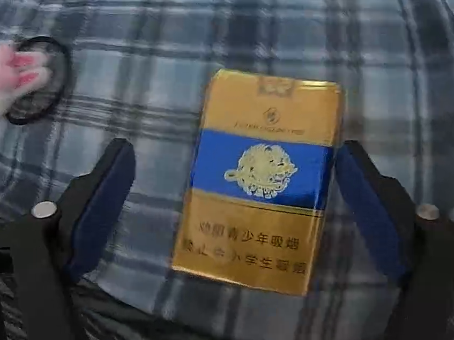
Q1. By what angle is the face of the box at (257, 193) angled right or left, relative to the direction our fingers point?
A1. 7 degrees left

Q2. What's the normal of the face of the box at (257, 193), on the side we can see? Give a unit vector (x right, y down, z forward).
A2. [-0.09, -0.17, -0.98]

